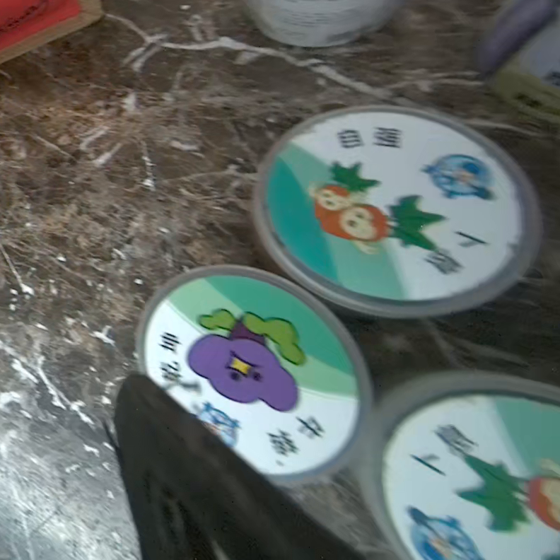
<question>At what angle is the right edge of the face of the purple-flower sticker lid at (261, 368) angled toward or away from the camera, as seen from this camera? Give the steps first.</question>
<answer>Normal (right, down, forward): x=0.05, y=-0.09, z=-0.99
Result: 1 deg away</answer>
